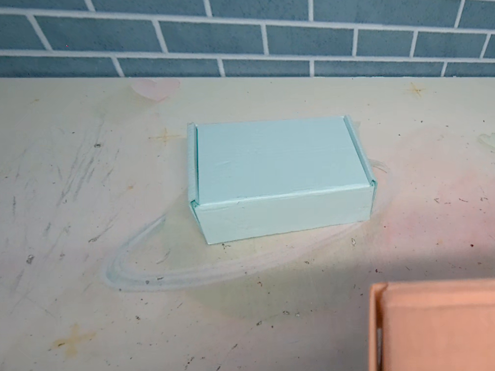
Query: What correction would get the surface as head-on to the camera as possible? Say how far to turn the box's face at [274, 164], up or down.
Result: Turn it 51° down.
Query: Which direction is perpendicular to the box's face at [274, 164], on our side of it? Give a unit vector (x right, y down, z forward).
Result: x=-0.14, y=-0.74, z=-0.66
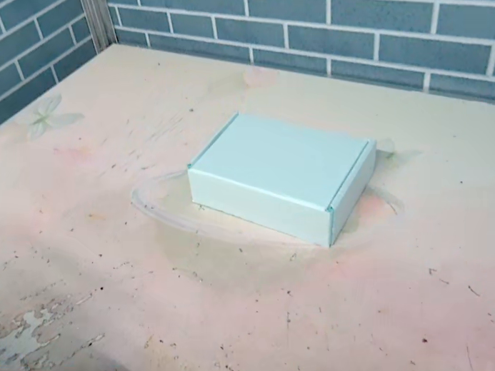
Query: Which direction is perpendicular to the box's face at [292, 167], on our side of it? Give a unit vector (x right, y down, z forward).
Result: x=-0.10, y=-0.75, z=-0.65
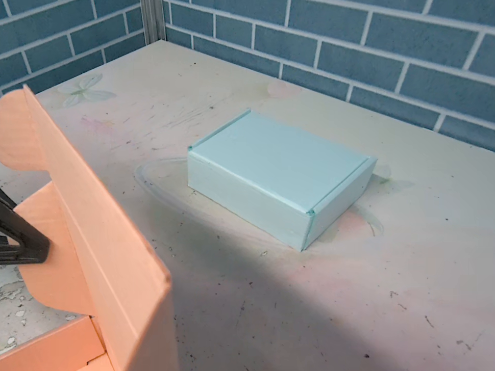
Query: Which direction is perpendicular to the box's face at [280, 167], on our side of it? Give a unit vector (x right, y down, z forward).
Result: x=0.05, y=-0.80, z=-0.60
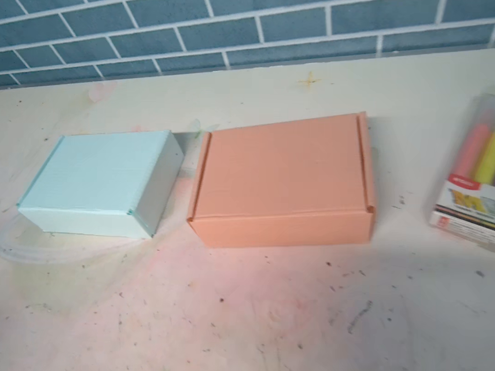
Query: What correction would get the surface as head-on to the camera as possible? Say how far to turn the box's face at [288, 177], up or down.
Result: Turn it 40° down.
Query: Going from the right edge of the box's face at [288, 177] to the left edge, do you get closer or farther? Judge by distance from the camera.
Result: Farther.
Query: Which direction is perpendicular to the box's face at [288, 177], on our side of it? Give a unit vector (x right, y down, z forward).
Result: x=-0.24, y=-0.61, z=-0.75
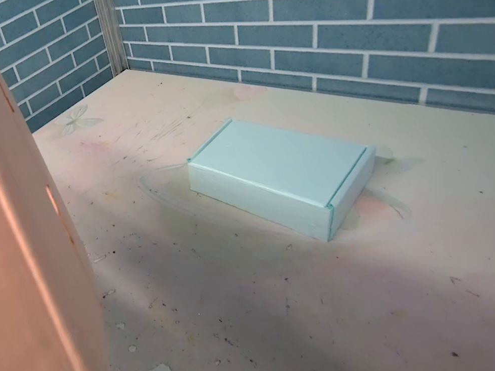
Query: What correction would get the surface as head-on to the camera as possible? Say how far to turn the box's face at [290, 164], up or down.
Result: Turn it 52° down.
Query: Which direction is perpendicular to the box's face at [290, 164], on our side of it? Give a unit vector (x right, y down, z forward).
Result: x=-0.03, y=-0.75, z=-0.66
